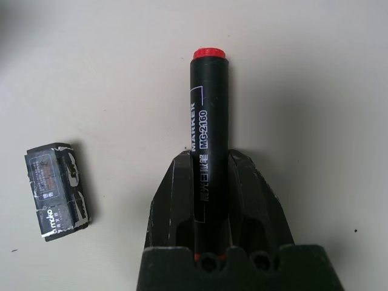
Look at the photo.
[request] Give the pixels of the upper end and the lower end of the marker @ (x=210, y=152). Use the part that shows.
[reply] (x=207, y=47) and (x=212, y=260)
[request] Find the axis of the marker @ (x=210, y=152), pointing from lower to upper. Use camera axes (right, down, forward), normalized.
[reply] x=-0.02, y=-1.00, z=-0.01
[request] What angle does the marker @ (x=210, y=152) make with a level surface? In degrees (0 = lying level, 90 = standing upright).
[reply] 3°
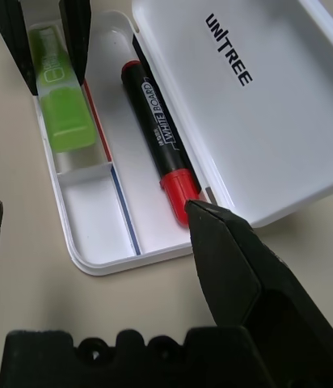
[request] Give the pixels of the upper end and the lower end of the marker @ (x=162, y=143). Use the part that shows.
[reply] (x=130, y=61) and (x=193, y=223)
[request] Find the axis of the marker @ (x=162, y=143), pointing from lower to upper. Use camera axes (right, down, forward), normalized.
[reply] x=-0.32, y=-0.90, z=0.30
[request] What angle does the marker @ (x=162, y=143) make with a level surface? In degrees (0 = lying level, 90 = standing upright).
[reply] 1°
